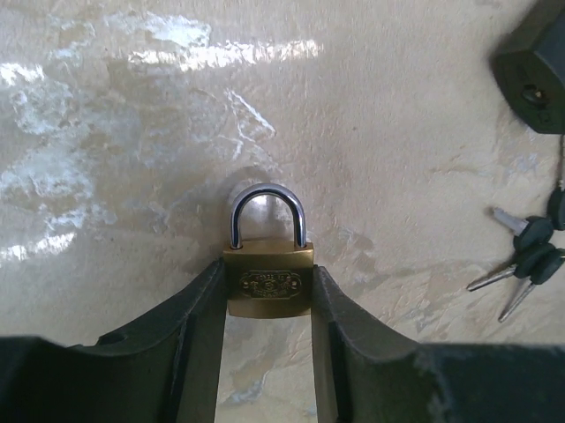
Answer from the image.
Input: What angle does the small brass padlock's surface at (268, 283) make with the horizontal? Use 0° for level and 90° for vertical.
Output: 22 degrees
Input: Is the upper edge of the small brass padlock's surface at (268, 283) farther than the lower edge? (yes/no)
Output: no
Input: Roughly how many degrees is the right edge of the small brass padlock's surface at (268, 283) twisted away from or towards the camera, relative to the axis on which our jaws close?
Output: 2 degrees towards the camera
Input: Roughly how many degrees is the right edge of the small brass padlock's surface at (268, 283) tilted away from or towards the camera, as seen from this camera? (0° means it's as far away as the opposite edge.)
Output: 4 degrees towards the camera
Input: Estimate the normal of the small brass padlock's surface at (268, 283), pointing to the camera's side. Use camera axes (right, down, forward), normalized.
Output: x=-0.03, y=0.35, z=-0.94
